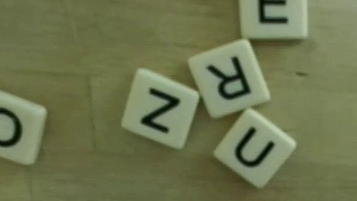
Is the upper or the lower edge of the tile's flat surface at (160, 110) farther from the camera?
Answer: The lower edge.
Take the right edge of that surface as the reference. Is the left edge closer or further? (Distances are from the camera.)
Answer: Further.
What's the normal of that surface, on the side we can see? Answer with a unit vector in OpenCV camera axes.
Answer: [-0.24, 0.17, -0.96]
